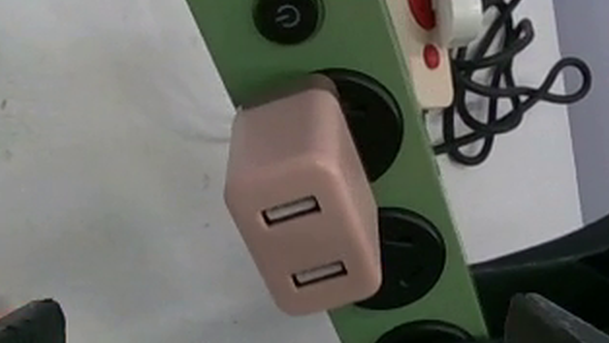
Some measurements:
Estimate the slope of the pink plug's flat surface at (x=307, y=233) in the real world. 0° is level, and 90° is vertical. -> 56 degrees
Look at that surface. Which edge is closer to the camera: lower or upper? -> the upper edge
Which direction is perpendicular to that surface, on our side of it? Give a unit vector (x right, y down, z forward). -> [0.04, 0.47, -0.88]
